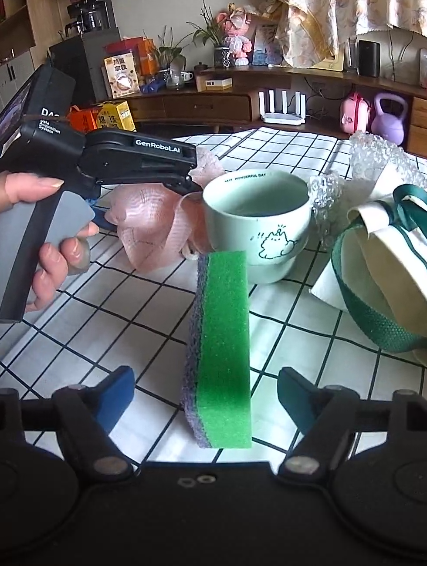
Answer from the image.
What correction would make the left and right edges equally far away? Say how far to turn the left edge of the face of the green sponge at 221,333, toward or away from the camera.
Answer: Turn it 4° toward the camera
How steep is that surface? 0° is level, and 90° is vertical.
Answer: 2°
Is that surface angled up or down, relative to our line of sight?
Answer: Up
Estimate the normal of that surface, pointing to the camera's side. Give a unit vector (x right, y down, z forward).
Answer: (-0.07, -0.73, -0.68)
